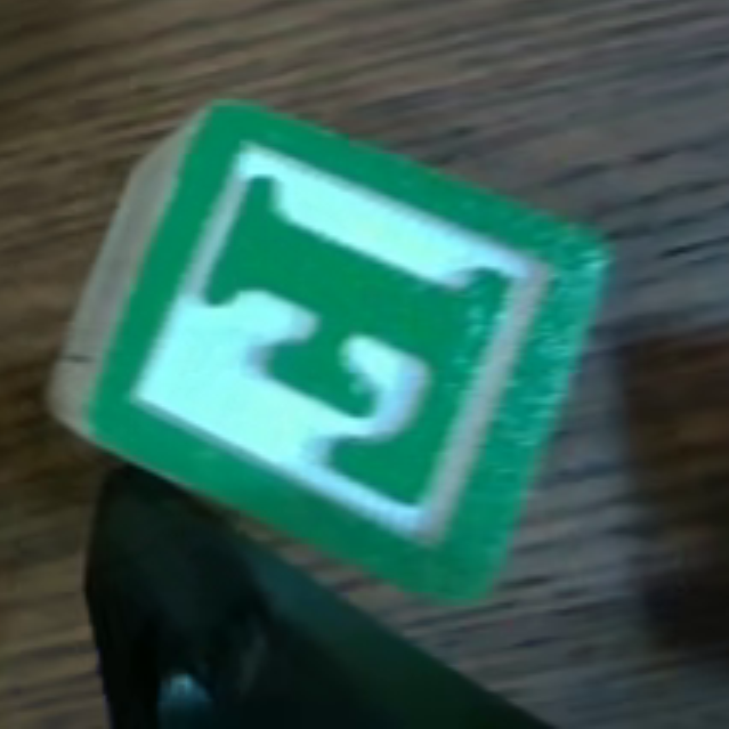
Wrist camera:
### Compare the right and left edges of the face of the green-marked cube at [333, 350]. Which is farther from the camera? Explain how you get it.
Normal (right, down, forward): (0.28, -0.04, -0.96)
Result: right

